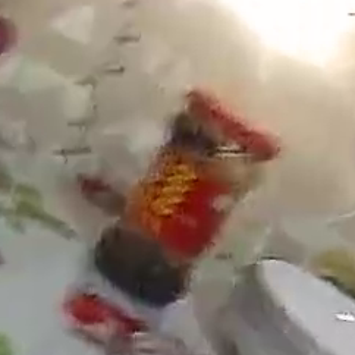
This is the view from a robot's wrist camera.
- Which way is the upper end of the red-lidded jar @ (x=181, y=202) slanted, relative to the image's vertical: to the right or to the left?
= to the right
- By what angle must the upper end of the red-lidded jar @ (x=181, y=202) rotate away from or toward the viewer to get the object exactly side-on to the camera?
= turn it away from the viewer by 14°
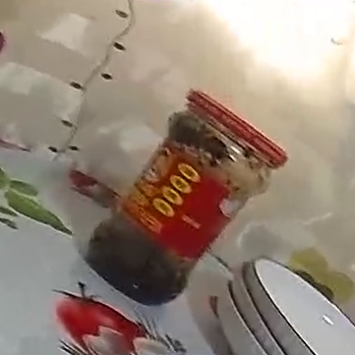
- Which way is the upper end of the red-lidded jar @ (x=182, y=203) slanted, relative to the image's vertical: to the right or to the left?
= to the right
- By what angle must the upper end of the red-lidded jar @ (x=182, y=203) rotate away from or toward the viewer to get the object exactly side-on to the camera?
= turn it away from the viewer by 12°
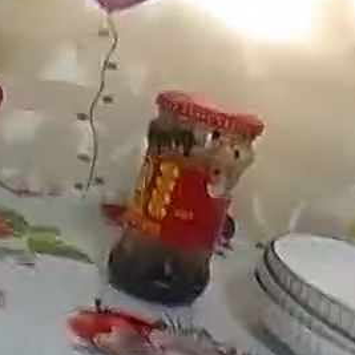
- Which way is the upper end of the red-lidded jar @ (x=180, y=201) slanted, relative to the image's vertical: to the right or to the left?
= to the right
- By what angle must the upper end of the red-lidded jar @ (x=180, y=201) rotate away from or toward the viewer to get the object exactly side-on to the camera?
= turn it away from the viewer by 14°
